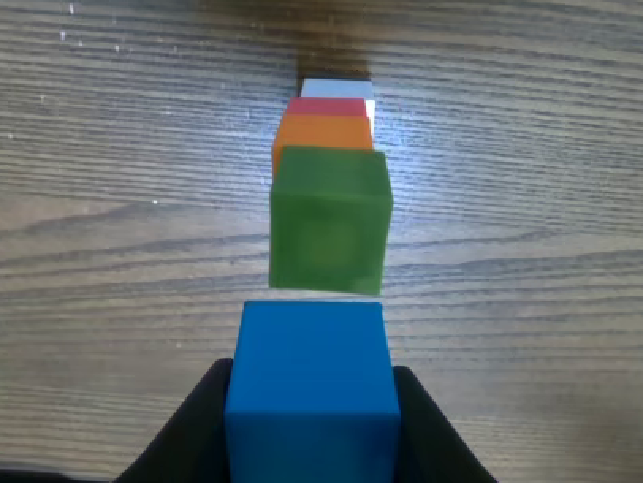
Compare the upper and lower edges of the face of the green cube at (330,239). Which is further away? lower
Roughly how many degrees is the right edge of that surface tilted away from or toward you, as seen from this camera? toward by 3°
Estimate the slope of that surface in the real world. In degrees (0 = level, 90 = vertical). 4°
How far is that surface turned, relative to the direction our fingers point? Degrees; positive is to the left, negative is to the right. 3
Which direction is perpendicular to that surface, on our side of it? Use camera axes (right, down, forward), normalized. x=-0.06, y=0.44, z=-0.89
